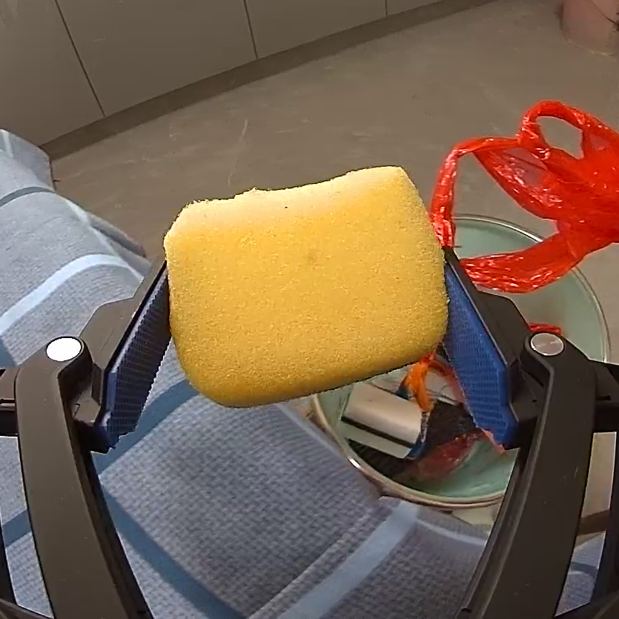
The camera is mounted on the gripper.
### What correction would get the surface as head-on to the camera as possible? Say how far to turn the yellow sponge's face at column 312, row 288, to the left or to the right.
Turn it to the left by 2°.

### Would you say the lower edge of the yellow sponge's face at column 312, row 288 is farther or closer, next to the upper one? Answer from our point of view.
Closer.

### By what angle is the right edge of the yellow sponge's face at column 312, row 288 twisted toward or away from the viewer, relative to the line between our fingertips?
0°.

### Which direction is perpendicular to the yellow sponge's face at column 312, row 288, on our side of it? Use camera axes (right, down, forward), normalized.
x=0.03, y=-0.24, z=-0.97

